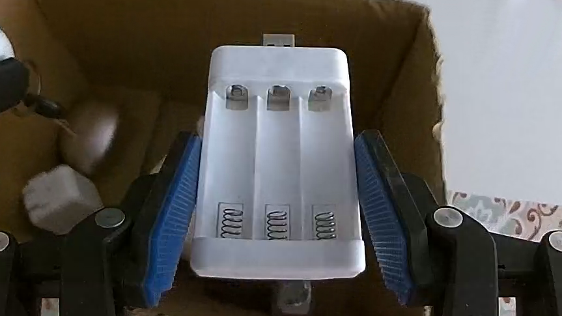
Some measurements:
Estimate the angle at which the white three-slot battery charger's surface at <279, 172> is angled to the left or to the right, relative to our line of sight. right by 2°
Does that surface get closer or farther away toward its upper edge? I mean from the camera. farther away
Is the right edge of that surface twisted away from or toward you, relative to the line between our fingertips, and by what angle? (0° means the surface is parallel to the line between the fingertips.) away by 1°
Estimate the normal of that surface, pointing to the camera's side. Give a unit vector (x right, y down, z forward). x=0.04, y=-0.43, z=-0.90
